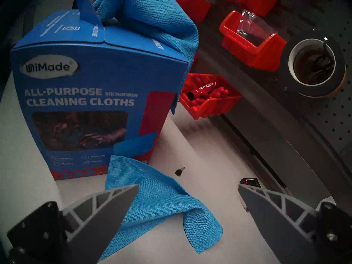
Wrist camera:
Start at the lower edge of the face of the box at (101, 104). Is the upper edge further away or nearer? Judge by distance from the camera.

nearer

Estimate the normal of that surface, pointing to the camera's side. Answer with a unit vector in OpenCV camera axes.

x=0.36, y=0.74, z=-0.56

